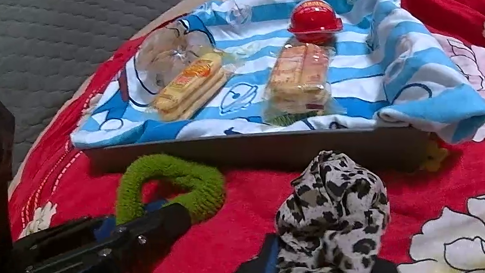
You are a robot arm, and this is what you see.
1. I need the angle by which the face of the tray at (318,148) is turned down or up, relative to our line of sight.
42 degrees down.
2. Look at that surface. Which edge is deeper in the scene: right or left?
Left.
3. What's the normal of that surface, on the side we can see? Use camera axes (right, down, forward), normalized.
x=-0.34, y=0.63, z=-0.70
